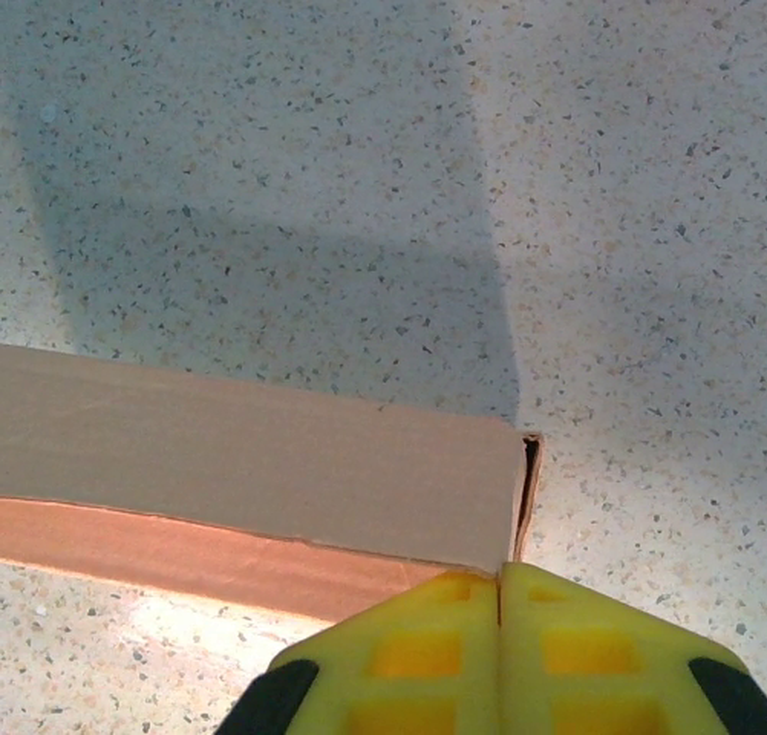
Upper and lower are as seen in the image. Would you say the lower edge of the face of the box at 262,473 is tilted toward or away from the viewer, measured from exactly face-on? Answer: toward
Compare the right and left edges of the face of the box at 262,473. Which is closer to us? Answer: right
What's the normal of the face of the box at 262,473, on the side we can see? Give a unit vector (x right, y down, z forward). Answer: [-0.09, -0.73, -0.68]
